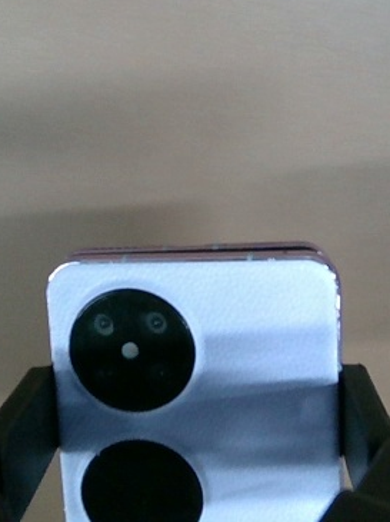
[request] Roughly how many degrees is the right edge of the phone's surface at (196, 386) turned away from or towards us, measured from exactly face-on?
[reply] 6° towards.
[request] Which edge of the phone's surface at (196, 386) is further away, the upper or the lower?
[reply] Lower.
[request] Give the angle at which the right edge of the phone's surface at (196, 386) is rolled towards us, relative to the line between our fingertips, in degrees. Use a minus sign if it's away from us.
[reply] 2
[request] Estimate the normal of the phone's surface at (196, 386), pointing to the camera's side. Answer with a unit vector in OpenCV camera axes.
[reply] x=-0.10, y=0.23, z=-0.97
